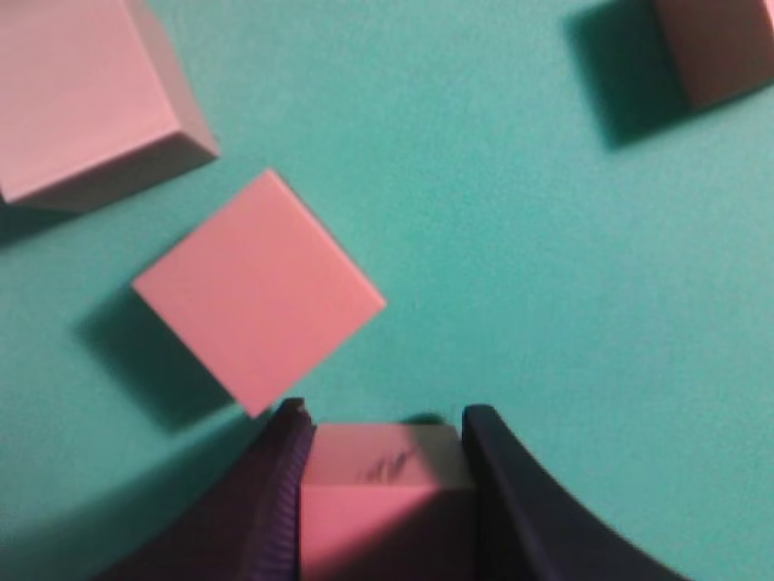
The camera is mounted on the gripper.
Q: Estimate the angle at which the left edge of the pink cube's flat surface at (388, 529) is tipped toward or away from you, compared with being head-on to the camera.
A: 2 degrees toward
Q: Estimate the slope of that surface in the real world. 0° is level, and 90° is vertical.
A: 2 degrees
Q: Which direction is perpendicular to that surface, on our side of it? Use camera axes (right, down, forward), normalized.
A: (0.02, 0.05, -1.00)
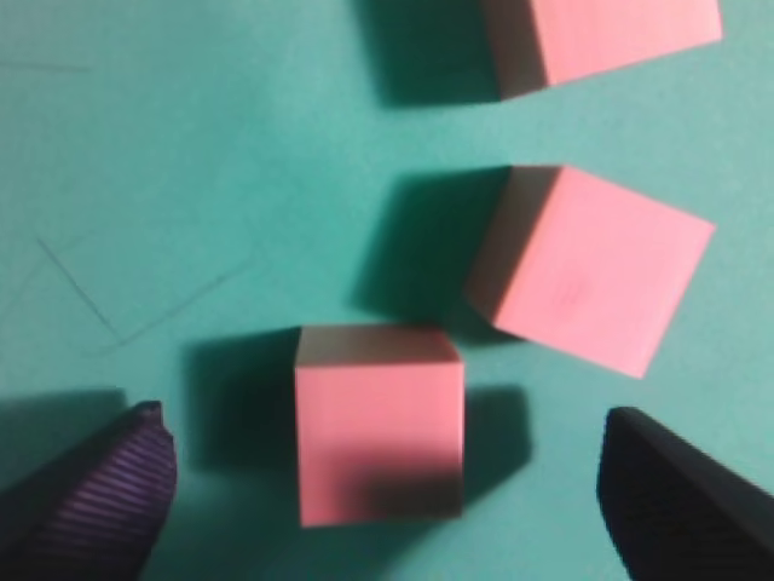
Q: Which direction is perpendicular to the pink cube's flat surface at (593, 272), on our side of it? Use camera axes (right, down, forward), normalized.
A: (0.04, 0.20, -0.98)
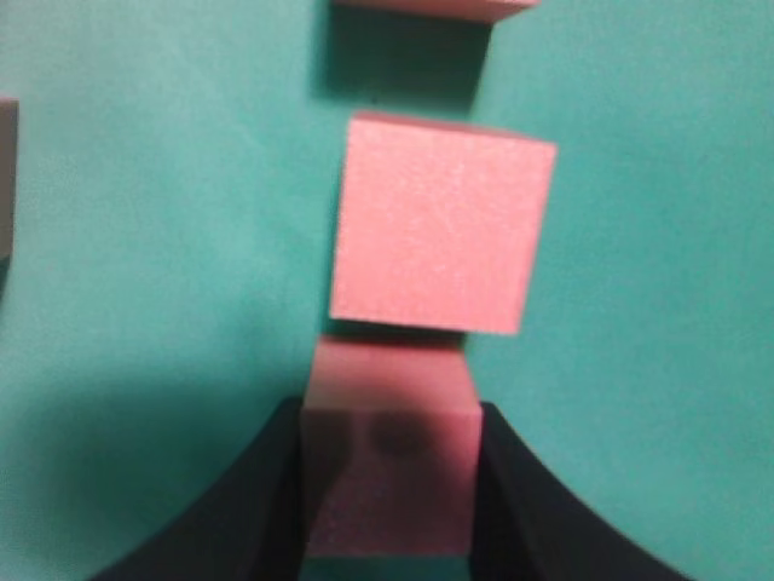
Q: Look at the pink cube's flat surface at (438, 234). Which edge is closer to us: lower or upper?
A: upper
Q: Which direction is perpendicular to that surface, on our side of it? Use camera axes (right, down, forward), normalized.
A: (0.06, 0.30, -0.95)
